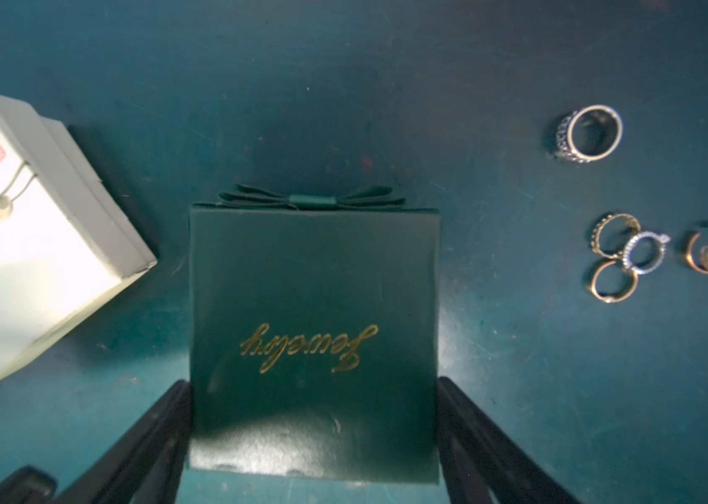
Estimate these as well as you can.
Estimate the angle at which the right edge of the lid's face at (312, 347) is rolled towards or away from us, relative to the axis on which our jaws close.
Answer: 0 degrees.
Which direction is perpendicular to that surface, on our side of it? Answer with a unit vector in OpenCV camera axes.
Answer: (0.17, -0.02, -0.98)
